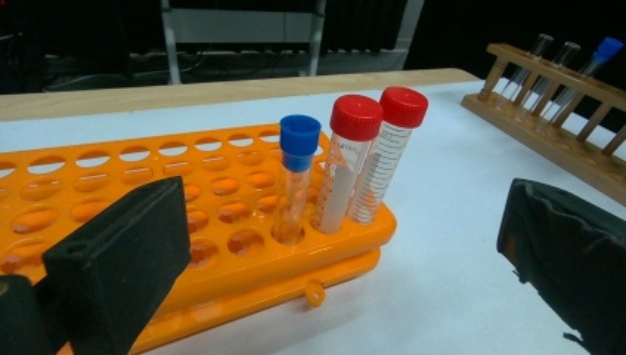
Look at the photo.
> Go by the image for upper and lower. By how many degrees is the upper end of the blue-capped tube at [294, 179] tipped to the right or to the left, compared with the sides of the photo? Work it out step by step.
Ends: upper [301, 115]; lower [286, 244]
Result: 6° to the right
